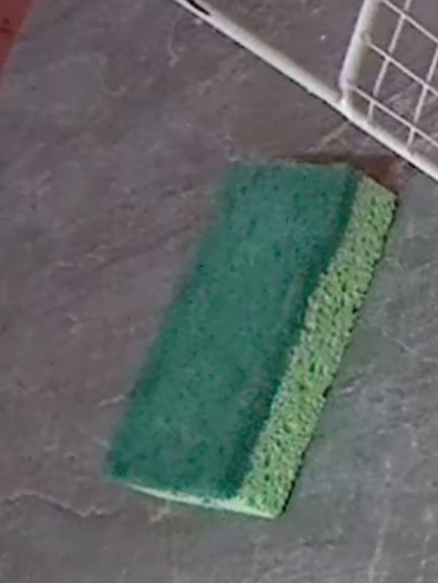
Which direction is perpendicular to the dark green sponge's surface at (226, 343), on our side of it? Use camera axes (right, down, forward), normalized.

[-0.79, -0.39, -0.48]

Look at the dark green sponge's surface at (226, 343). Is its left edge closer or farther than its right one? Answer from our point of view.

Farther

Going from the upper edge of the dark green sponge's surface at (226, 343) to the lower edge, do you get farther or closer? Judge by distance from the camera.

Closer

